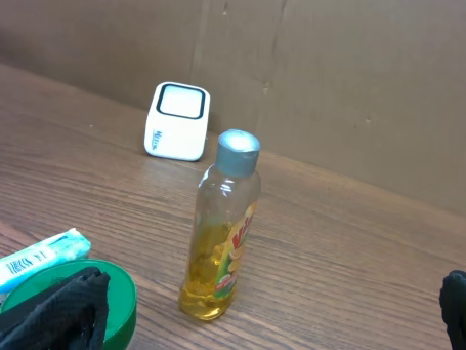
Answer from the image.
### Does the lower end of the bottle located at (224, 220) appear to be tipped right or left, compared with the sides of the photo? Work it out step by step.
Ends: lower (200, 319); upper (245, 131)
Result: left

